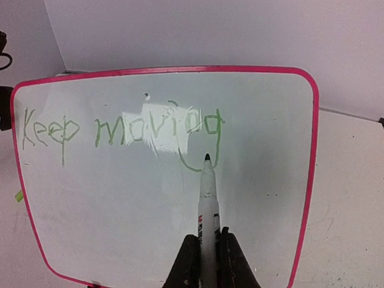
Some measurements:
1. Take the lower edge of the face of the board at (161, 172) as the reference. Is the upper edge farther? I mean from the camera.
no
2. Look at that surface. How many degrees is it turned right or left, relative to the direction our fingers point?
4° left
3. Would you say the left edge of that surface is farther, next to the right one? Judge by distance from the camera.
yes
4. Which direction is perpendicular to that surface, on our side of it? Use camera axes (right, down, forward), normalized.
x=-0.13, y=0.21, z=-0.97
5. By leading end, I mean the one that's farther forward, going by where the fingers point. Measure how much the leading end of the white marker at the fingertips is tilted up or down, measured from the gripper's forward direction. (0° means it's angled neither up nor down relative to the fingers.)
0°
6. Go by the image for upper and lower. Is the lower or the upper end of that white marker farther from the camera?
upper
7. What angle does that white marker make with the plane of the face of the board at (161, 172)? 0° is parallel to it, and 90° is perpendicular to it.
72°
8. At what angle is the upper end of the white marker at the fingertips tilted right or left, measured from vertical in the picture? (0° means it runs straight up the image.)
0°
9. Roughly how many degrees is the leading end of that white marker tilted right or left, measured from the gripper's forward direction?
0°
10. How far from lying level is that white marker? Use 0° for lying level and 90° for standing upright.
17°
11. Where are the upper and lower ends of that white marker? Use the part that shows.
(207, 153) and (208, 287)
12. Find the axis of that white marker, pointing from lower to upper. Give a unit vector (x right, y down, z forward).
x=0.06, y=-0.50, z=0.86
